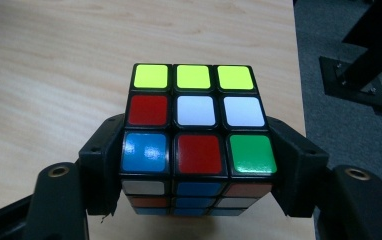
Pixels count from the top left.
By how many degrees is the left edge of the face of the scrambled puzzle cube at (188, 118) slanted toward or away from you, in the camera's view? Toward me by 5°
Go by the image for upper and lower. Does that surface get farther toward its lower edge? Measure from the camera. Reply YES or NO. NO
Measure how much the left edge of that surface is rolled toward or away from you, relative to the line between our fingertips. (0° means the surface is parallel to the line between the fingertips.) 0°
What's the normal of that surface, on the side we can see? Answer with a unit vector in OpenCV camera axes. [0.09, -0.53, -0.84]
